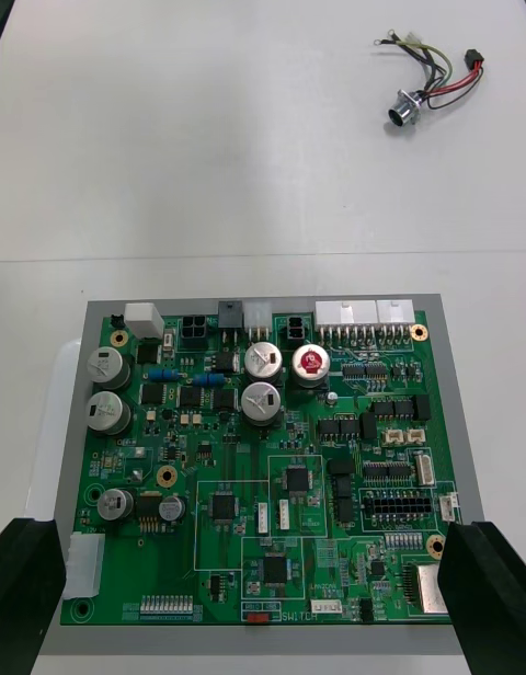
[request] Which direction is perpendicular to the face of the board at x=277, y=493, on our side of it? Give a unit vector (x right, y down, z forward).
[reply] [-0.03, -0.37, -0.93]
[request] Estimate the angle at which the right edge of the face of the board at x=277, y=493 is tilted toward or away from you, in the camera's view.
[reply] 0°.
